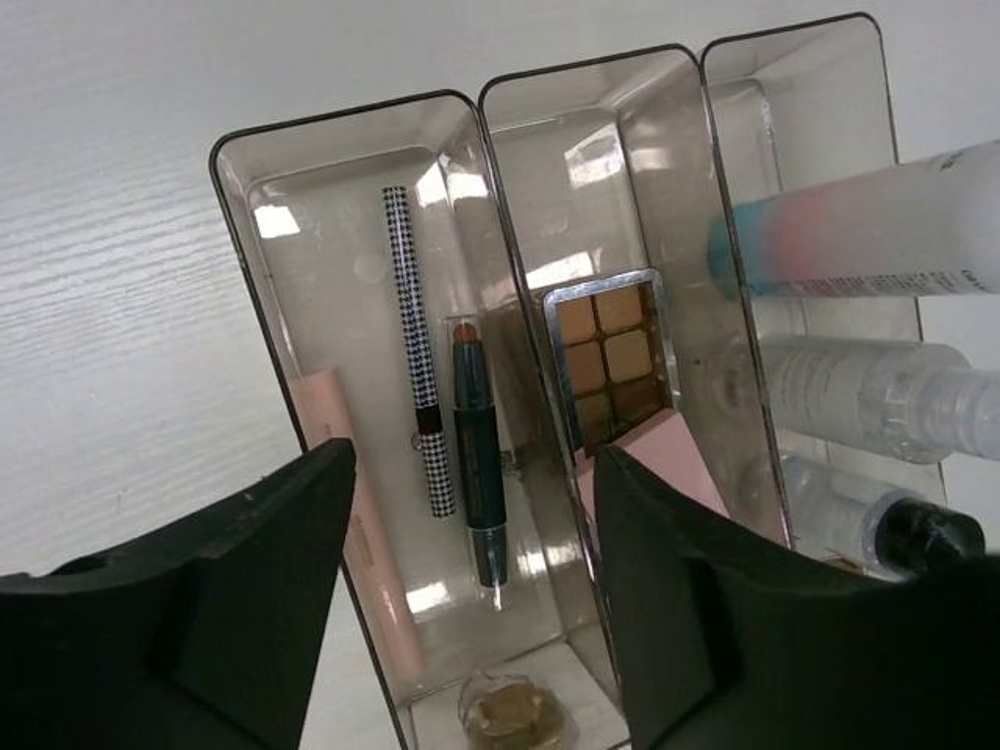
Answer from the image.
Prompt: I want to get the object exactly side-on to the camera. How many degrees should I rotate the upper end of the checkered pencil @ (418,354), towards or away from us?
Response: Turn it 1° away from us

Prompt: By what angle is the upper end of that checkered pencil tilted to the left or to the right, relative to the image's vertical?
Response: 9° left

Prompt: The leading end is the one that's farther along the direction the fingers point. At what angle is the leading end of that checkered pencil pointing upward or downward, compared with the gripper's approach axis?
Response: 44° up

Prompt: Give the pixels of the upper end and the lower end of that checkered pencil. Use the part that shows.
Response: (392,186) and (445,516)

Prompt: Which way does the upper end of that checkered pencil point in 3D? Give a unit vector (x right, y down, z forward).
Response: x=-0.15, y=-0.99, z=-0.07

